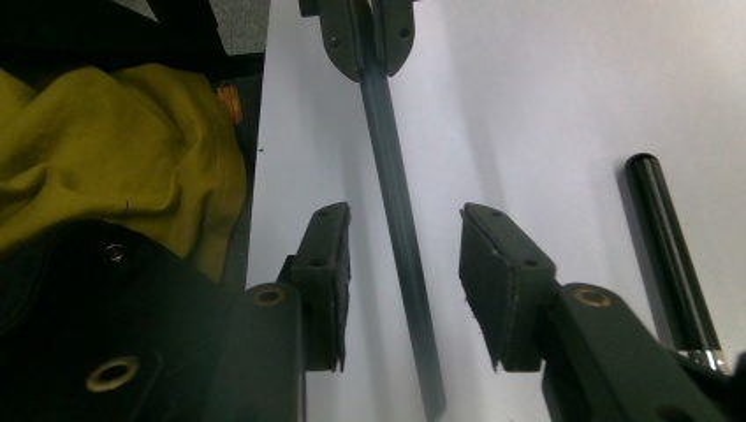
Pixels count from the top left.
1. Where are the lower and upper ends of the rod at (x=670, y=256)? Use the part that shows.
(x=706, y=371) and (x=639, y=154)
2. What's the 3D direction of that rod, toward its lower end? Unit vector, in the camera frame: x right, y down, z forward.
x=0.03, y=0.94, z=-0.34
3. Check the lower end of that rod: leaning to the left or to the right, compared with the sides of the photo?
to the right
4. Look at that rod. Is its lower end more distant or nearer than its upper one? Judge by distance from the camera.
nearer
